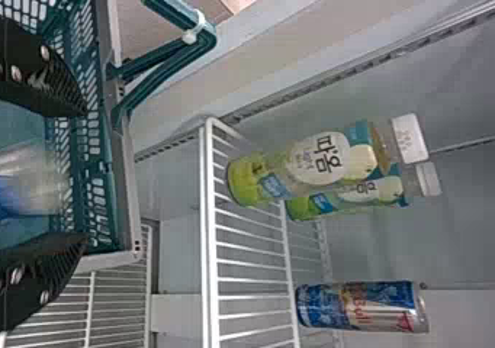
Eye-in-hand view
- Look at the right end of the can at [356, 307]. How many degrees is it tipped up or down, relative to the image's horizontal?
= down by 1°
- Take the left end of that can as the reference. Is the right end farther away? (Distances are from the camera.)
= no
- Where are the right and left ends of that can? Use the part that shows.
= [424, 308] and [297, 306]
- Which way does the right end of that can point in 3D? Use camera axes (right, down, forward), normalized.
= x=0.84, y=-0.25, z=-0.48
